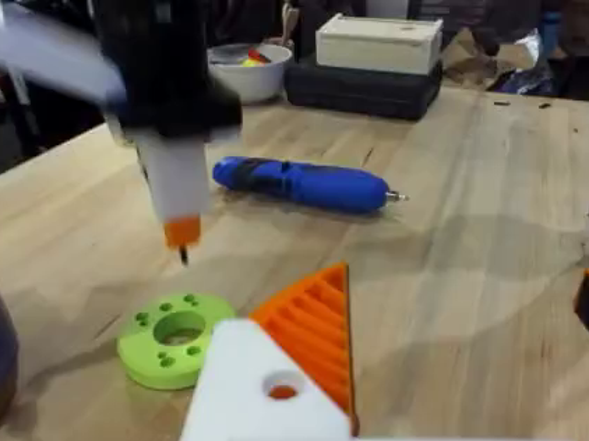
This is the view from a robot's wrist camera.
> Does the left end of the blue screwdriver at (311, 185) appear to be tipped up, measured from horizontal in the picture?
yes
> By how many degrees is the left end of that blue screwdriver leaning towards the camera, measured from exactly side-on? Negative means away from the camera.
-24
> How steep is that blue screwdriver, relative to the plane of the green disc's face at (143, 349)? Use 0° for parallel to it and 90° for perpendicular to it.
1 deg
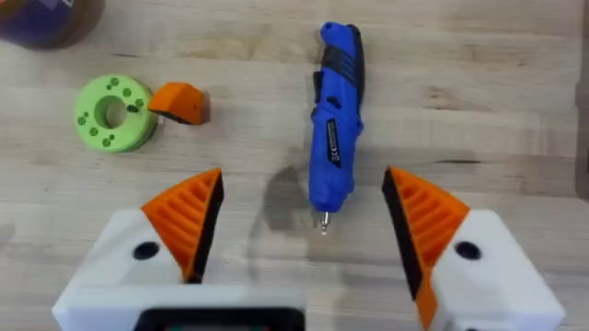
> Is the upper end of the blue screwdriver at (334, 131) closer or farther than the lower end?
farther
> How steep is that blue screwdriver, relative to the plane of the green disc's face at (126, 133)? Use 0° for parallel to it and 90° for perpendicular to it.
3 deg
